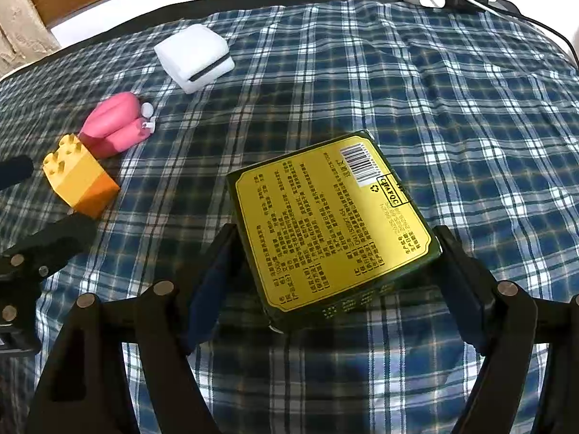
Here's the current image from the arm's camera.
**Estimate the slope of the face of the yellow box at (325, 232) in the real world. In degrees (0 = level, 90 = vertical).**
1 deg

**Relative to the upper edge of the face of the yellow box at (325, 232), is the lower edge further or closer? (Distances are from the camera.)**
Closer

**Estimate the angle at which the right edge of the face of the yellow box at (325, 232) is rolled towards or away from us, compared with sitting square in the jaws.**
3 deg towards us

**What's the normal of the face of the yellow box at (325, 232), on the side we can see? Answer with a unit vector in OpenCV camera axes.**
(-0.17, -0.44, -0.88)

